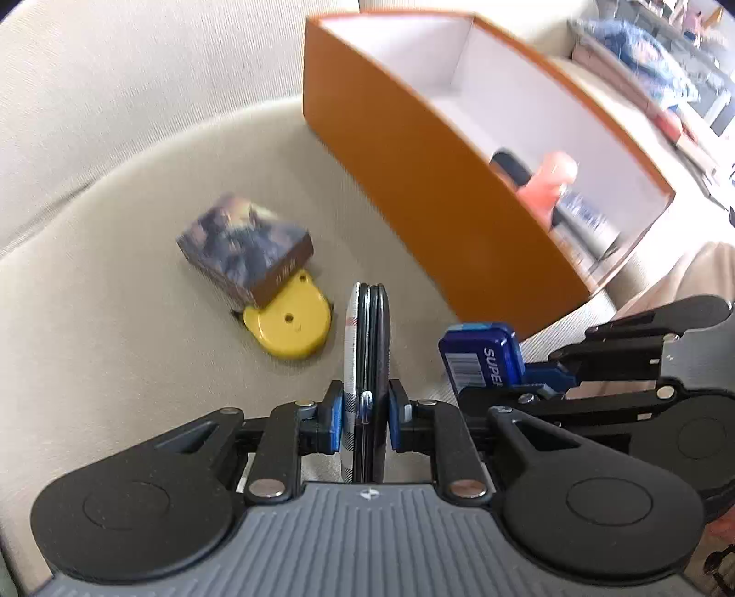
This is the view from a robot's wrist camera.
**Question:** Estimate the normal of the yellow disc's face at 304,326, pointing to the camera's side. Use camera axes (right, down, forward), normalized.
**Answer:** (0.13, -0.44, -0.89)

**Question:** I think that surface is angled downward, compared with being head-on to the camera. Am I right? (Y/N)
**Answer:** N

